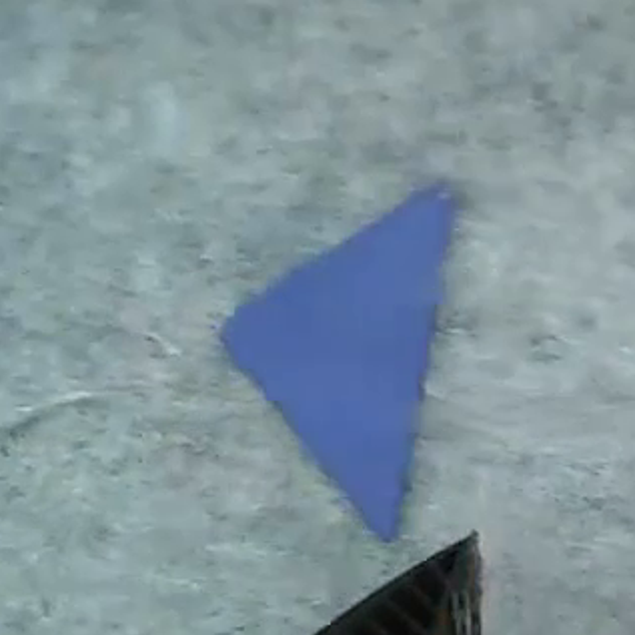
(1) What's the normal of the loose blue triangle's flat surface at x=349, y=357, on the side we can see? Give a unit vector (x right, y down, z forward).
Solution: x=-0.22, y=0.30, z=-0.93
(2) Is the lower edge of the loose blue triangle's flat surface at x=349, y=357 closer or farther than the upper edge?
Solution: farther
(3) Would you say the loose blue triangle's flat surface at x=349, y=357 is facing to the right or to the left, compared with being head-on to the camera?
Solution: left
